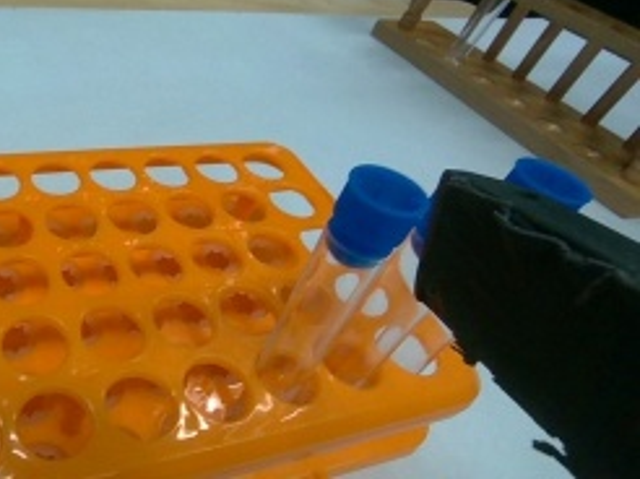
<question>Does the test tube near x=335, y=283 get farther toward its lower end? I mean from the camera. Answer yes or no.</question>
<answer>yes</answer>
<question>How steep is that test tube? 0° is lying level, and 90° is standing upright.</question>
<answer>85 degrees</answer>
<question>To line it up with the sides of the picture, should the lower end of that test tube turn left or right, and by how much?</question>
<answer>turn it right by 31 degrees</answer>
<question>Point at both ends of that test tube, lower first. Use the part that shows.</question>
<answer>x=270, y=392 and x=399, y=173</answer>
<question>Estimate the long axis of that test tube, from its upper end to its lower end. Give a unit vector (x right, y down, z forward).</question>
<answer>x=-0.34, y=0.68, z=0.65</answer>
